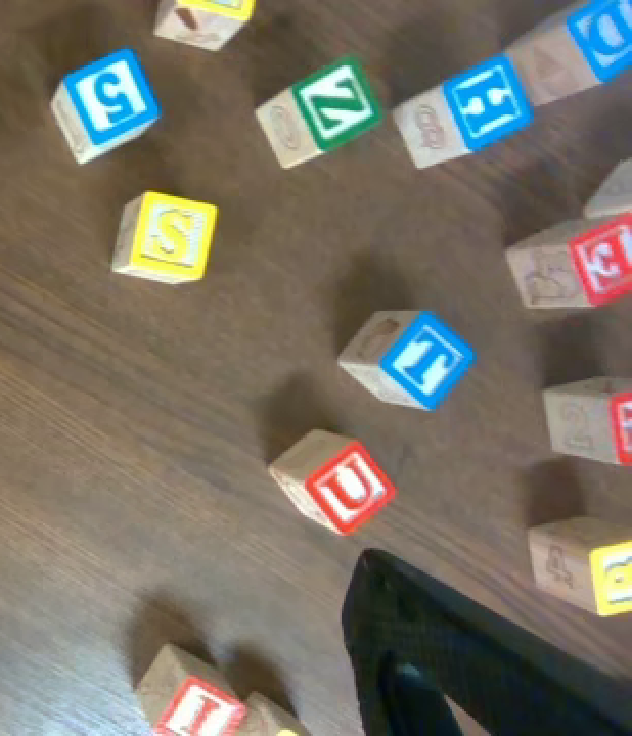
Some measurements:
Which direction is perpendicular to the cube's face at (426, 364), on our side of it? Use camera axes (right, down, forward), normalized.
[0.48, 0.07, -0.88]
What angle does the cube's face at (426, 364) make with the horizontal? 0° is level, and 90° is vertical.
1°
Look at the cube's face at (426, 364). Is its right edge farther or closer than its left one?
farther
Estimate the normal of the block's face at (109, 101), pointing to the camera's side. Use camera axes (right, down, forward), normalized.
[0.48, 0.08, -0.87]
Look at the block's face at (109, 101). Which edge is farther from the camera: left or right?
right
